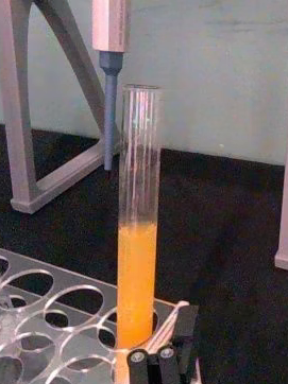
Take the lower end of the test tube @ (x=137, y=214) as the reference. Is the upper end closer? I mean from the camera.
yes
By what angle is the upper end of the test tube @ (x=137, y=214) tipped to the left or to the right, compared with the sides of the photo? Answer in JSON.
{"direction": "right", "degrees": 1}
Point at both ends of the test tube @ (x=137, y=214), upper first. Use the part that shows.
(x=138, y=85) and (x=136, y=349)
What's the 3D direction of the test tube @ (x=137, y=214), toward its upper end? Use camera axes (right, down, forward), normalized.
(0.01, -0.96, -0.29)
